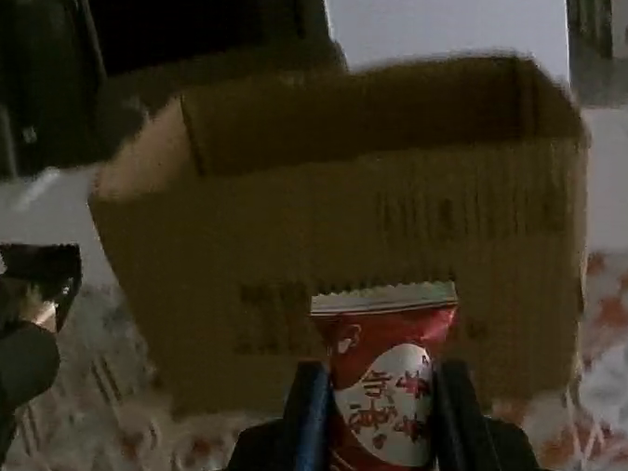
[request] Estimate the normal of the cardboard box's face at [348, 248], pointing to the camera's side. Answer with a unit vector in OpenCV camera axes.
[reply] x=-0.13, y=0.55, z=-0.82
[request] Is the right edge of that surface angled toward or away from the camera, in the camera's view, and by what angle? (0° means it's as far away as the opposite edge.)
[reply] 6° toward
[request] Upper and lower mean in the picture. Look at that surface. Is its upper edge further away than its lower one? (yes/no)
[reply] No
